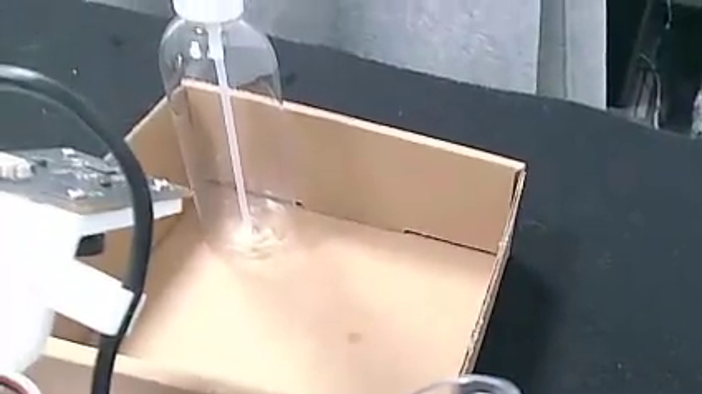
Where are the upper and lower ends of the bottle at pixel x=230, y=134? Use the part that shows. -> x=209, y=0 and x=248, y=254
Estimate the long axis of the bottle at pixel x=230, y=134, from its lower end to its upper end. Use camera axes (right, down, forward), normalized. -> [0.00, -0.82, -0.58]
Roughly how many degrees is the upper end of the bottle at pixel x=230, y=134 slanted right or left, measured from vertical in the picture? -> 9° left
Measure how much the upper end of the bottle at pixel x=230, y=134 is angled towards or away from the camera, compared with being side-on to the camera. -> 32° towards
